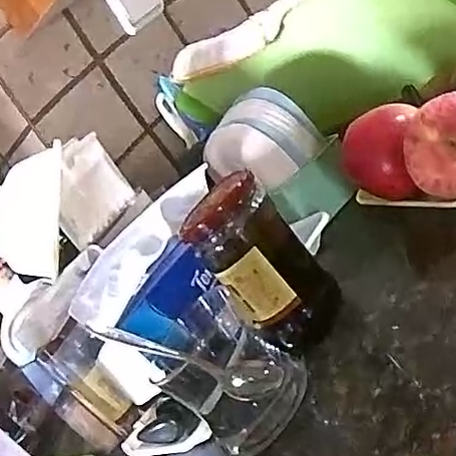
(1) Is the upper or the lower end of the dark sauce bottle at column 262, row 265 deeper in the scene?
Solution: The lower end.
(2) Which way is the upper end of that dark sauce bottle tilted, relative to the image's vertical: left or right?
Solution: Left.
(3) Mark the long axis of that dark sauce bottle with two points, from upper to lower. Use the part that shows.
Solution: column 209, row 189 and column 319, row 340
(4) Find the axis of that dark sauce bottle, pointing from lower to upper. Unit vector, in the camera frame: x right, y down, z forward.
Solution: (-0.61, -0.77, -0.19)
